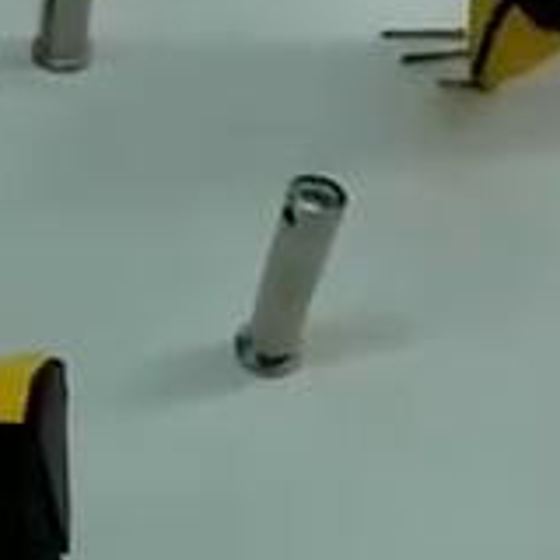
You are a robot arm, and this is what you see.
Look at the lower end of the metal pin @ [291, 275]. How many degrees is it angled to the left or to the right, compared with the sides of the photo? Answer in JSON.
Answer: {"direction": "left", "degrees": 17}
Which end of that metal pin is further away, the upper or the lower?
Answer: the lower end
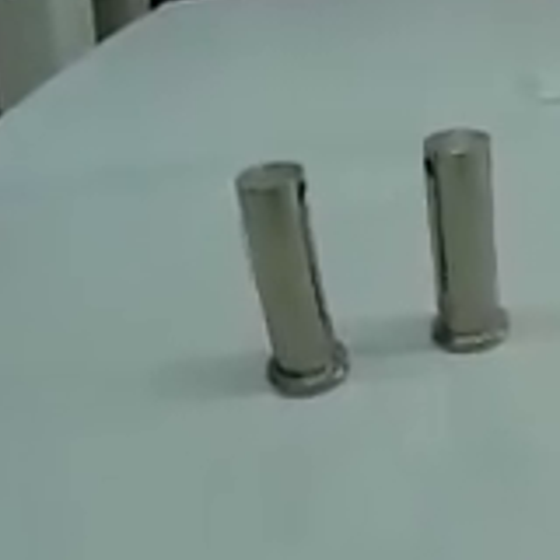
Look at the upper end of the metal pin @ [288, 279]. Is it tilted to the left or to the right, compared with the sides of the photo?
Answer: left
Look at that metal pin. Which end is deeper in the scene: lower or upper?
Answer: the lower end
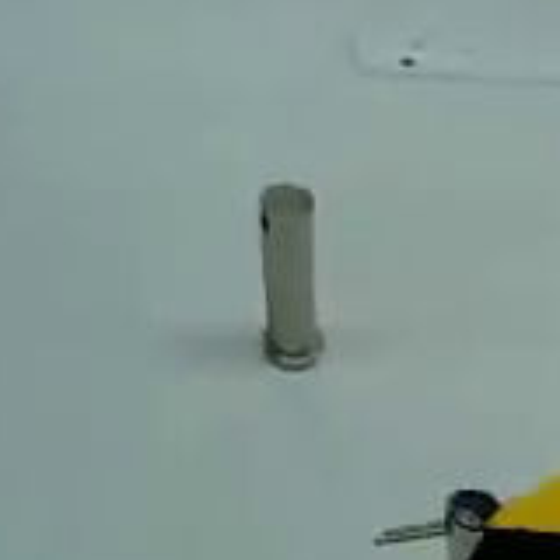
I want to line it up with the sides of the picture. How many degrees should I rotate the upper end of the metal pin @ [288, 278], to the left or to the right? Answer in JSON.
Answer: {"turn": "right", "degrees": 3}
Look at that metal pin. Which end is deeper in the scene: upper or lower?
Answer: the lower end
